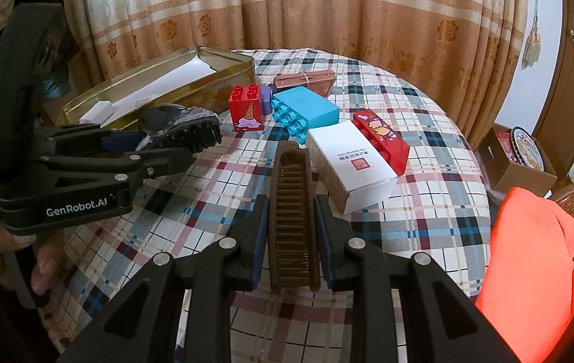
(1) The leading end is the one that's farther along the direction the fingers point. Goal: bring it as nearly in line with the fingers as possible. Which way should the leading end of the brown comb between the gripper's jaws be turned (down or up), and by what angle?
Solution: turn it down by 26 deg
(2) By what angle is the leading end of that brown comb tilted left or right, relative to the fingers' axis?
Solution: left by 1 deg
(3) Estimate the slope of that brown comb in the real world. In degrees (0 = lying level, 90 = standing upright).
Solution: 5 deg
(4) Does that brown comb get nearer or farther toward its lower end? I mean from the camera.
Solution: nearer
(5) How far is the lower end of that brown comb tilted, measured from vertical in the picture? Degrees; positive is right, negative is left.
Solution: 1
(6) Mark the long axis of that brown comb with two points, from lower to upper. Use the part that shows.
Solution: 293,292 and 289,141
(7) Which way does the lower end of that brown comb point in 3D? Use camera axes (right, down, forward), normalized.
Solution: x=0.01, y=0.78, z=-0.63
